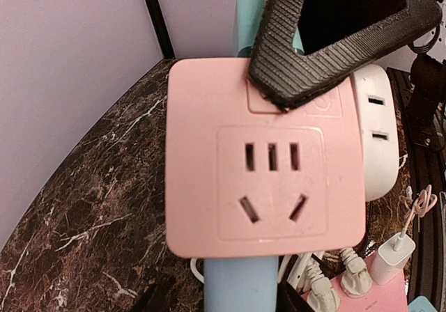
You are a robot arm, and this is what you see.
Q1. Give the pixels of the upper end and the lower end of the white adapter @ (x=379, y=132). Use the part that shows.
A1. (x=368, y=65) and (x=381, y=201)

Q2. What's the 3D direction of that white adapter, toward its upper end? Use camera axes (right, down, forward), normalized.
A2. (-0.01, -1.00, 0.09)

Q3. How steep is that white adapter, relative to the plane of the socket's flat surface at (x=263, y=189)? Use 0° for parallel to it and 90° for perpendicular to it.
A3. 4°.

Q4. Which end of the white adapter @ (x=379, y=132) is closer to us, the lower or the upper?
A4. Lower.

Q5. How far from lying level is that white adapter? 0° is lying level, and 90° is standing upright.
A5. 37°.

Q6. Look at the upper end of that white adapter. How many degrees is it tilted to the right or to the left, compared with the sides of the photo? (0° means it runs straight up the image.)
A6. 5° left.

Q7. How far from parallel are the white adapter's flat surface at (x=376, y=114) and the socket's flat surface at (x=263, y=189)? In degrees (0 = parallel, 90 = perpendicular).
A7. 0°.

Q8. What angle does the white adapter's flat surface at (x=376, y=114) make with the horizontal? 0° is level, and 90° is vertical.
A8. 35°.

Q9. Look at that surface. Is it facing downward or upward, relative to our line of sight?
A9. Up.

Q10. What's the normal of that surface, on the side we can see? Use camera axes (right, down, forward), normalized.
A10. (0.00, -0.15, -0.99)

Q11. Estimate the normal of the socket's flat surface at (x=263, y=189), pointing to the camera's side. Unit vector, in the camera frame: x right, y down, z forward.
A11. (0.00, -0.15, -0.99)

